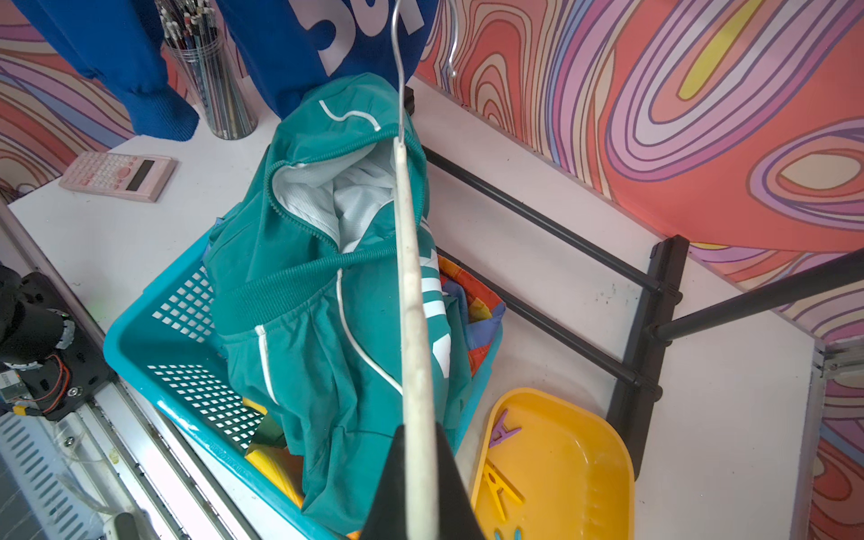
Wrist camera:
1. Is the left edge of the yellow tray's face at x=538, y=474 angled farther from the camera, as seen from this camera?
Nope
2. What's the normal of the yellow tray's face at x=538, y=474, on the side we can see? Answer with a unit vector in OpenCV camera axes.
x=0.11, y=-0.45, z=-0.89
